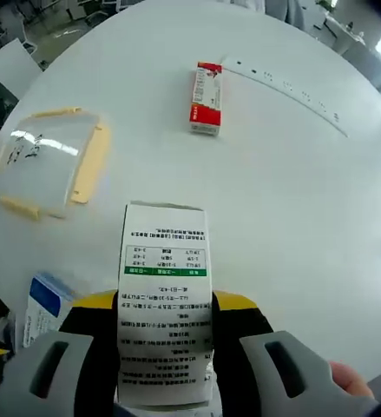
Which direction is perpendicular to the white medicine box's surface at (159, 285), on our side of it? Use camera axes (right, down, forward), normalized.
[0.20, -0.44, -0.88]
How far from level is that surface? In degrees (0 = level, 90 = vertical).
18°
